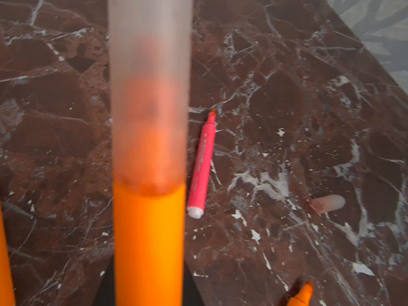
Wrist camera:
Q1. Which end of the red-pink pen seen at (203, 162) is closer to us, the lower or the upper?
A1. The lower end

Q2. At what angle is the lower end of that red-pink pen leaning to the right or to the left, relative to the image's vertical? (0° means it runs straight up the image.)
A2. To the left by 10 degrees

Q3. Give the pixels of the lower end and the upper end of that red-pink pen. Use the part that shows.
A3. (193, 217) and (212, 109)

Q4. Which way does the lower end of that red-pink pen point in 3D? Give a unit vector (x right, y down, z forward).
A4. (-0.16, 0.83, -0.53)

